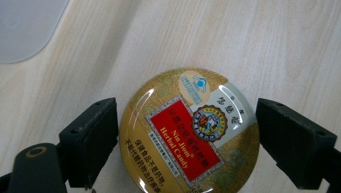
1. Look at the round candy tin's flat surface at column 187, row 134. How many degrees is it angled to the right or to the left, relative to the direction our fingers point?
to the right by 2 deg
